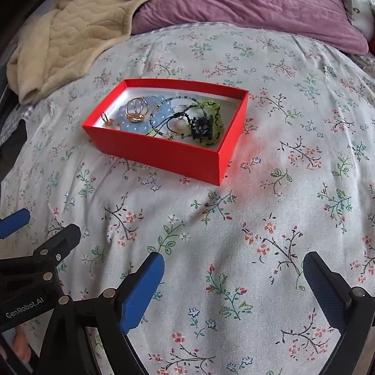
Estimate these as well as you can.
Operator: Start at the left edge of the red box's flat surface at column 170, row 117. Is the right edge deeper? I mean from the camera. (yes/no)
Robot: no
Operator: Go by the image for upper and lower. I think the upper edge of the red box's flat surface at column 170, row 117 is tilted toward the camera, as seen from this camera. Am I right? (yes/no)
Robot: no
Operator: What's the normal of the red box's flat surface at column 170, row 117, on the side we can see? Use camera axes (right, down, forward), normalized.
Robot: [-0.17, -0.39, -0.90]
